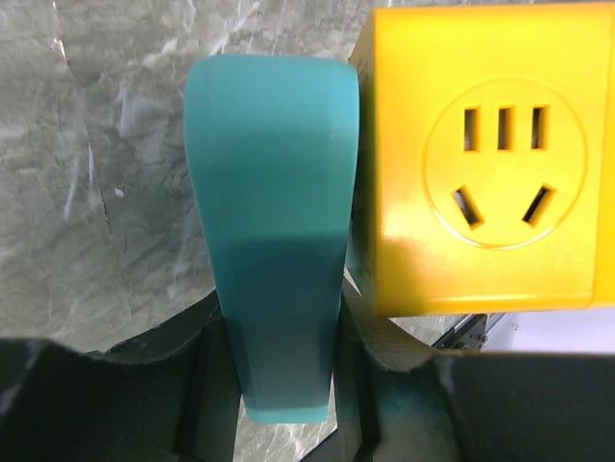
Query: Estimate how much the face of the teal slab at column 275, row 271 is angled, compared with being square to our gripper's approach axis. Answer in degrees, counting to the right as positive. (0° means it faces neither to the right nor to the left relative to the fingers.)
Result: 3
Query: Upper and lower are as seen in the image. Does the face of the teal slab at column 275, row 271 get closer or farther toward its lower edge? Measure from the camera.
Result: farther
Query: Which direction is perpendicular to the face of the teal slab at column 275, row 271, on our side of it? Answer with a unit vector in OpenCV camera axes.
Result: [0.04, 0.63, -0.77]
